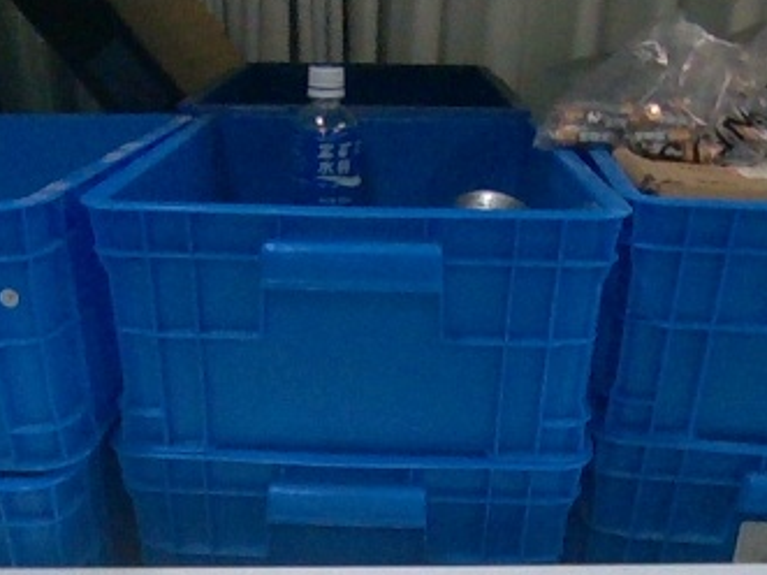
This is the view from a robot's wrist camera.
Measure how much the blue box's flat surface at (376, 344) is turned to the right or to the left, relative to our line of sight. to the left by 1 deg
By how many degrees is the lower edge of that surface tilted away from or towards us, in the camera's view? away from us by 22 deg
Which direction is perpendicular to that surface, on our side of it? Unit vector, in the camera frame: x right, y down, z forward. [-0.01, 0.32, -0.95]
